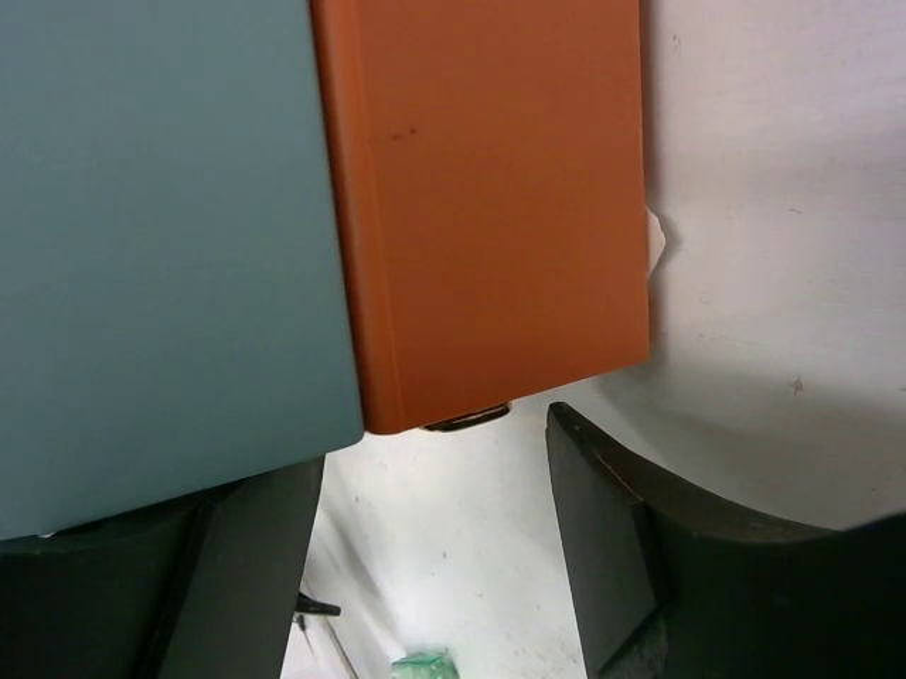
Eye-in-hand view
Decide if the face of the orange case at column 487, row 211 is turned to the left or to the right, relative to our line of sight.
right
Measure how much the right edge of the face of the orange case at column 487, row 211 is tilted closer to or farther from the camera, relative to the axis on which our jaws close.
30 degrees farther
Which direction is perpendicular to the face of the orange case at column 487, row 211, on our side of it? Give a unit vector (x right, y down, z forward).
(0.49, 0.15, -0.86)
